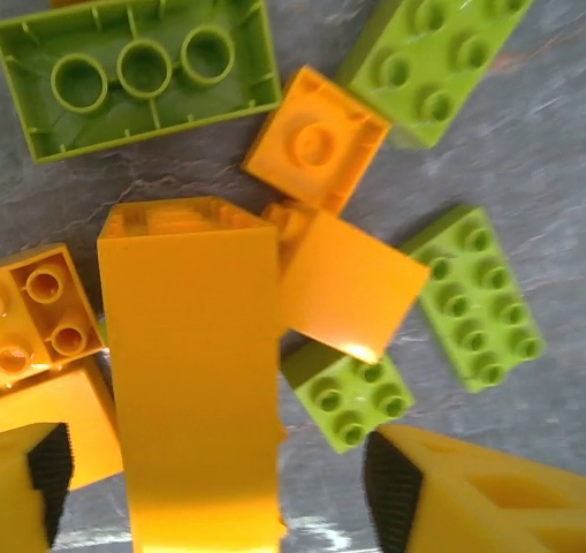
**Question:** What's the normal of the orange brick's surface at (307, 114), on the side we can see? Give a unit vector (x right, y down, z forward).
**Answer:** x=0.38, y=0.30, z=-0.87

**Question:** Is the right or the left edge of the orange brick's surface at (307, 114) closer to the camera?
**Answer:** The left edge

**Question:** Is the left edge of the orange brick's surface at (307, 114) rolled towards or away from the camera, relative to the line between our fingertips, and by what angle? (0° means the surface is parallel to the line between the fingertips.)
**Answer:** Towards the camera by 14°

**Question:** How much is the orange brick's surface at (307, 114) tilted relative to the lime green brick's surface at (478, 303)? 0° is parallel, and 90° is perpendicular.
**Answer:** 6°

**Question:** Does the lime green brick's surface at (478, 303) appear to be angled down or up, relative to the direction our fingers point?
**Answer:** Up

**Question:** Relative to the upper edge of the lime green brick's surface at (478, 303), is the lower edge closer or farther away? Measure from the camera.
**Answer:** Farther away

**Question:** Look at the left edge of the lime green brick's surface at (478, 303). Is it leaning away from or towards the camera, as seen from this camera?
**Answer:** Towards the camera

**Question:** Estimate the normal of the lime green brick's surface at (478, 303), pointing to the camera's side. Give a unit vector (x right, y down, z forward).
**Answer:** x=0.29, y=0.26, z=-0.92

